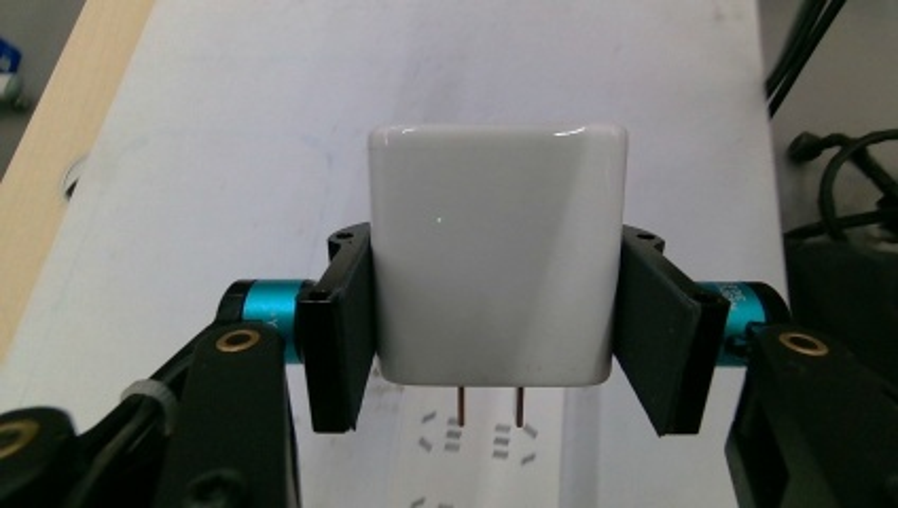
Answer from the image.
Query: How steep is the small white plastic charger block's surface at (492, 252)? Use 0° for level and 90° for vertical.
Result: 34 degrees.
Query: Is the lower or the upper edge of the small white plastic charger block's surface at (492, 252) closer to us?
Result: Upper.
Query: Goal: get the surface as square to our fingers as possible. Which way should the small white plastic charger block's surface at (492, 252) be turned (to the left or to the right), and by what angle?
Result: Turn it right by 1 degree.
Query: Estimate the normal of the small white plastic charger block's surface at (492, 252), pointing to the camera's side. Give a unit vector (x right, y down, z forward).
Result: [-0.02, 0.20, -0.98]
